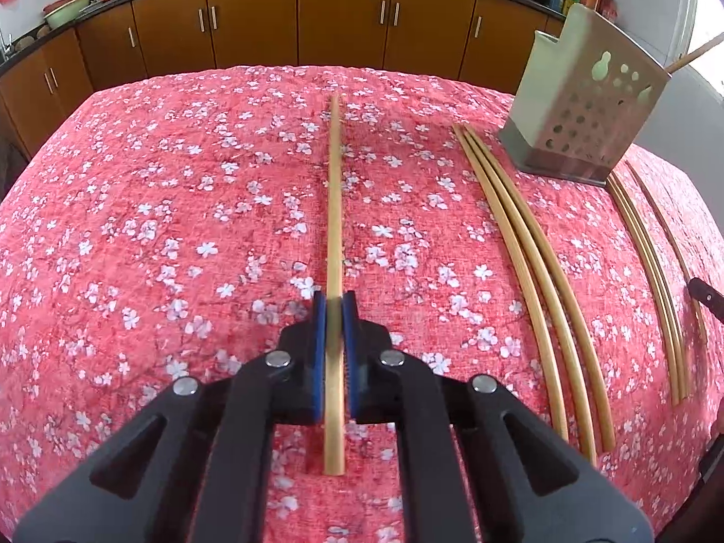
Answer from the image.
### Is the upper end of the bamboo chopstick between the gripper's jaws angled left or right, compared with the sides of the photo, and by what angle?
0°.

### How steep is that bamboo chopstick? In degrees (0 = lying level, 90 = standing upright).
1°.

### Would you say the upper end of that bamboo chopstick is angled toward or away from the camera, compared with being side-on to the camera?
Away from the camera.

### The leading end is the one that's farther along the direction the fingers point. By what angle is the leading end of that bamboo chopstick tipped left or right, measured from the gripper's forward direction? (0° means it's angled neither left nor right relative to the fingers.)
Right by 1°.

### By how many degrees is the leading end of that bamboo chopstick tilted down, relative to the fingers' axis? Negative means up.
-35

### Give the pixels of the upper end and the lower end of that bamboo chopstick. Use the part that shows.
(x=335, y=94) and (x=333, y=475)

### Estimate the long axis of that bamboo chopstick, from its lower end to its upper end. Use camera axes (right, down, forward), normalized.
(-0.05, -0.86, 0.52)

